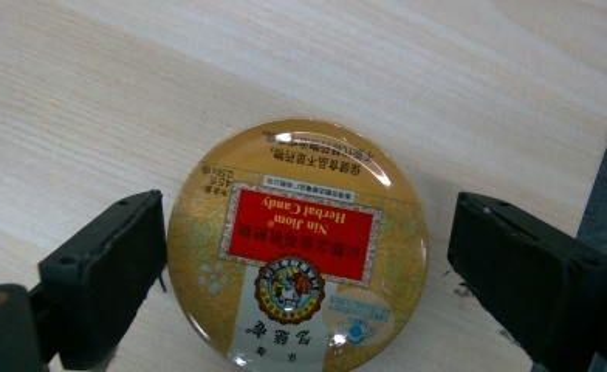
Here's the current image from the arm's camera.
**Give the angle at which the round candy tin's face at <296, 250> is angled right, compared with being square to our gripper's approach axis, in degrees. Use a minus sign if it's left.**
-1

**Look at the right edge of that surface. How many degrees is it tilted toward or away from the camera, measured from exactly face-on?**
away by 3°

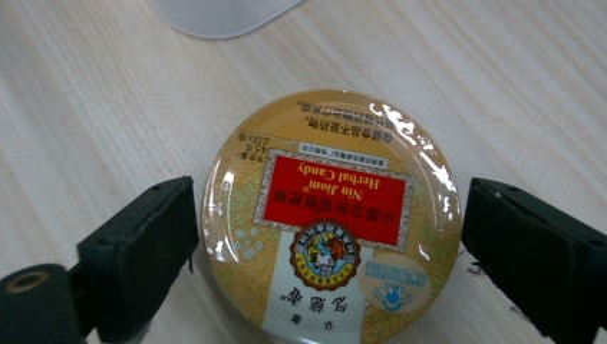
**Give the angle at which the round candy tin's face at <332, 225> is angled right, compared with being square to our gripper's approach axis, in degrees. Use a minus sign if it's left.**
1

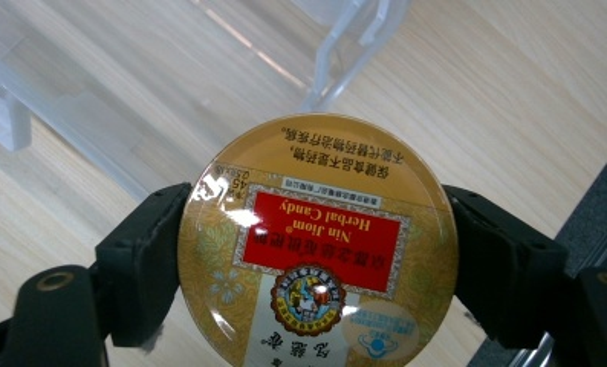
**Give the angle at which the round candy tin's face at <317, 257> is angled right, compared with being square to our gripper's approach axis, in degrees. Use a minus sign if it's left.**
-5

